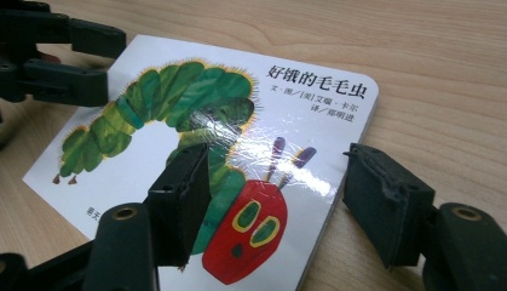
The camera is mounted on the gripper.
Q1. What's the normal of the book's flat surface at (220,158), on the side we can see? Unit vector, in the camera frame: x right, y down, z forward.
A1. [-0.32, -0.43, -0.85]

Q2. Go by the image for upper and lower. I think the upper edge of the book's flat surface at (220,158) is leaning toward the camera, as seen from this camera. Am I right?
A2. No

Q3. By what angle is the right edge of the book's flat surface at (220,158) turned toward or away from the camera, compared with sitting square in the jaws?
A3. 18 degrees toward the camera

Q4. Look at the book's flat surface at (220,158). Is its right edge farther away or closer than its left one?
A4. Closer

